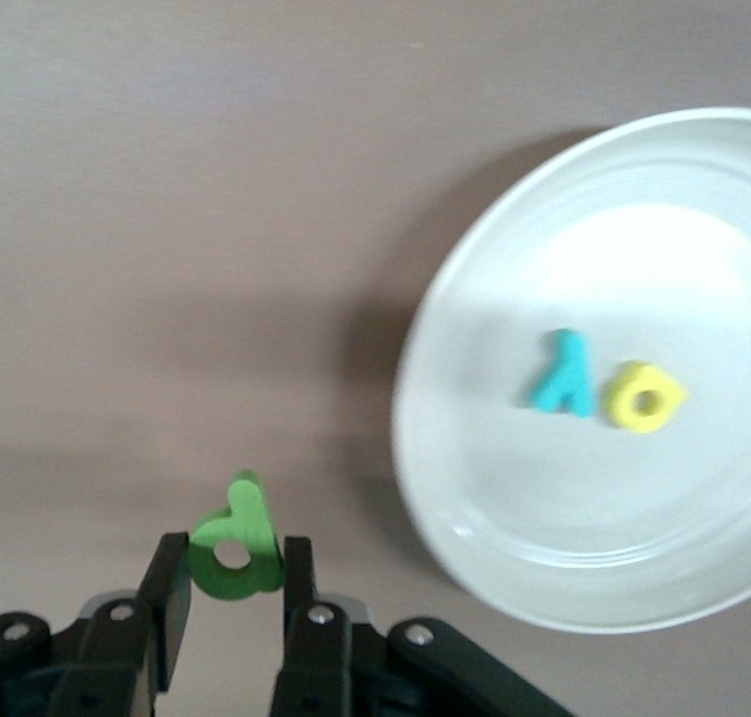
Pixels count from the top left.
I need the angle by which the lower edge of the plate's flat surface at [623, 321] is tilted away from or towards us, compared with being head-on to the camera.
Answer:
15 deg away
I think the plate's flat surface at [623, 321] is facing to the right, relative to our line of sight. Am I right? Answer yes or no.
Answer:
yes
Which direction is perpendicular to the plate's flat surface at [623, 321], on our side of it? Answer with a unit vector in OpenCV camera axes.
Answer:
(0.25, 0.27, -0.93)
